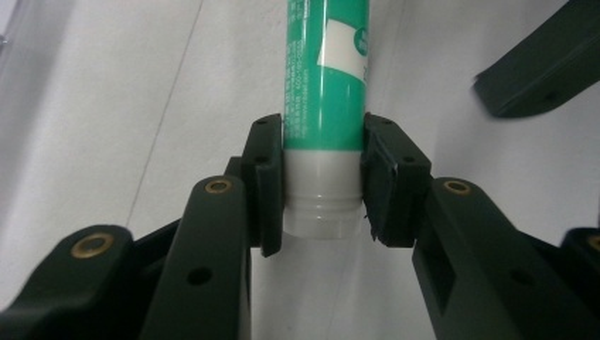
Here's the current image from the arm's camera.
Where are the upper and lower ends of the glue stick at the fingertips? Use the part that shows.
[329, 0] and [319, 238]
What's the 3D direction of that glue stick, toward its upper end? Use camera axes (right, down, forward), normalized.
[0.04, -0.99, -0.10]
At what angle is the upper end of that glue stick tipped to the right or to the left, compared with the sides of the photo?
2° right
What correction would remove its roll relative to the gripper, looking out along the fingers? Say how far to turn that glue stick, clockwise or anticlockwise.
turn it 2° anticlockwise
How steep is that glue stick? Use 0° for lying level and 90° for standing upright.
13°
